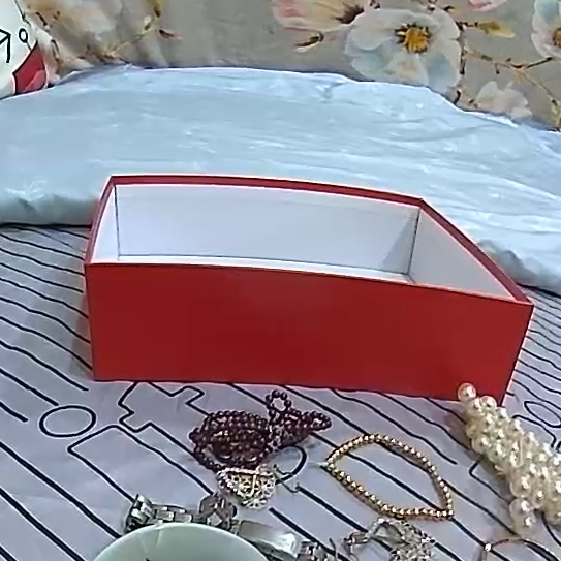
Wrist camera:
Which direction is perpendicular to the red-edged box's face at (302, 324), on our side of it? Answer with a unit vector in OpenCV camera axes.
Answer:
(0.13, 0.42, -0.90)
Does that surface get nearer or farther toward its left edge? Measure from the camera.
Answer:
nearer
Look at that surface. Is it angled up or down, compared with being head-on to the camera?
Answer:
down
